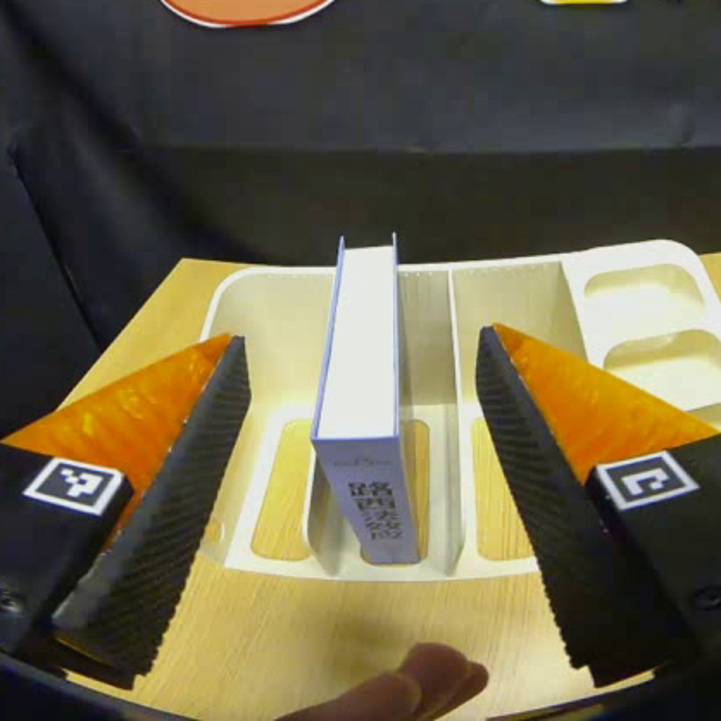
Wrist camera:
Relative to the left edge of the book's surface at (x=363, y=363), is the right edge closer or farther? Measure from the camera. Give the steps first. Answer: Normal (right, down, forward): x=-0.14, y=-0.69, z=-0.71
Result: Closer.
